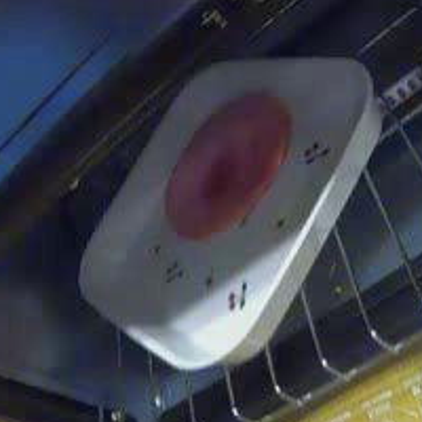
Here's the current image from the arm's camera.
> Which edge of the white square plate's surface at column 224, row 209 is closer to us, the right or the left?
The right edge.
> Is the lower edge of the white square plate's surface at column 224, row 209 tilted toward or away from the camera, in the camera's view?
Toward the camera.
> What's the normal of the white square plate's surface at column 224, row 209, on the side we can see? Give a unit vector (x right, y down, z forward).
(-0.67, -0.41, -0.62)
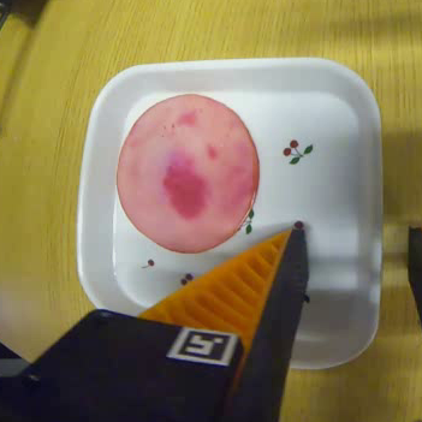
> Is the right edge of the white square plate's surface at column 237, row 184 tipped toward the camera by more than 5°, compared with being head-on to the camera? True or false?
True.
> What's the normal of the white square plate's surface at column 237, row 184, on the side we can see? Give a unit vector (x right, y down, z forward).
(-0.44, 0.00, -0.90)
